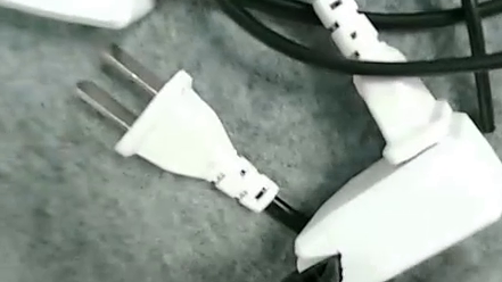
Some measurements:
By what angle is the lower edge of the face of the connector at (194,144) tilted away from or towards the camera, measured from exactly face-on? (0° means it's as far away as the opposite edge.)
19 degrees away.
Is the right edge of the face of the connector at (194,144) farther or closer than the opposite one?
Closer.
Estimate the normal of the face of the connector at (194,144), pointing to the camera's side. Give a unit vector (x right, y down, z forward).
x=-0.21, y=0.30, z=-0.93
